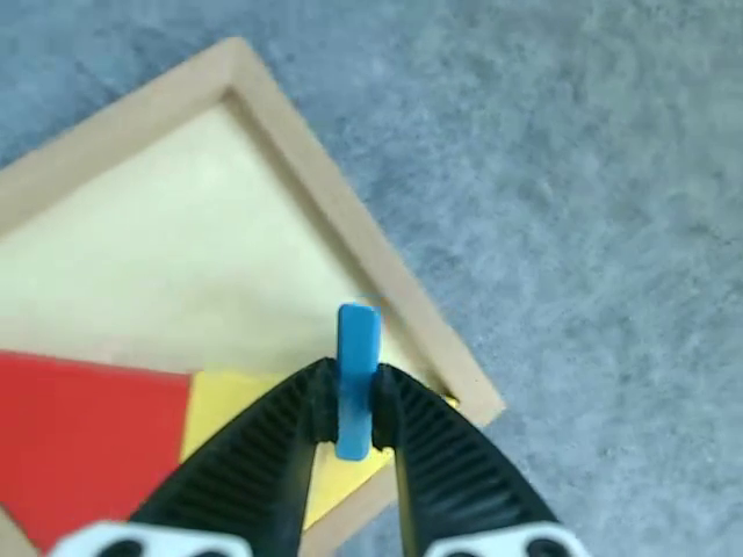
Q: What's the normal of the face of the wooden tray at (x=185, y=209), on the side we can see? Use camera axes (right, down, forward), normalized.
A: (0.24, -0.05, -0.97)
